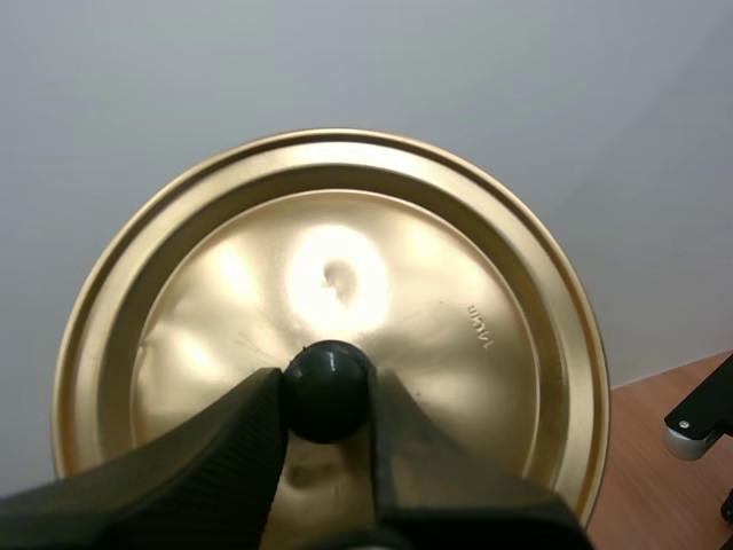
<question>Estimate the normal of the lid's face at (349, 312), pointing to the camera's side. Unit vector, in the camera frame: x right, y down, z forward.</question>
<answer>[-0.02, -0.21, -0.98]</answer>
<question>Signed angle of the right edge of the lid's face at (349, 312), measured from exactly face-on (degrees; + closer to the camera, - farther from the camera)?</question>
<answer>3</answer>
